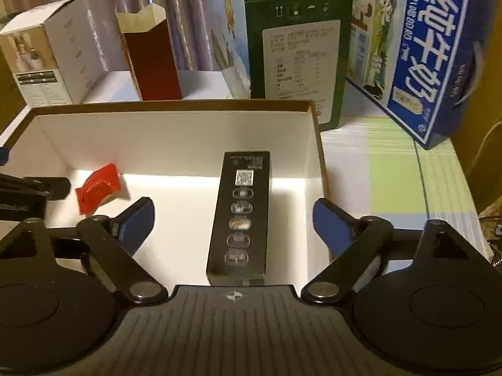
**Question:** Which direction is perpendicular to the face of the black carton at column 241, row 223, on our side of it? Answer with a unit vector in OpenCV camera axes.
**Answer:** [-0.07, -0.59, -0.80]

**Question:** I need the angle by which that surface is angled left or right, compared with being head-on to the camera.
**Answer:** 6° left

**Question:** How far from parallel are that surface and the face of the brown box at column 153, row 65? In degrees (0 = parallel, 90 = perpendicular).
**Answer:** 89°

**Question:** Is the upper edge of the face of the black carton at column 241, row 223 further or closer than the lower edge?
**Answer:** Further

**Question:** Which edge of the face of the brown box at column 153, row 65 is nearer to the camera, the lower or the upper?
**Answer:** Upper

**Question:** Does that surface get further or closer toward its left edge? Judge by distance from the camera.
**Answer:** Closer

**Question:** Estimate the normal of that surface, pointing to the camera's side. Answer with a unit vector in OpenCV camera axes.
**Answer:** [0.51, 0.68, -0.52]

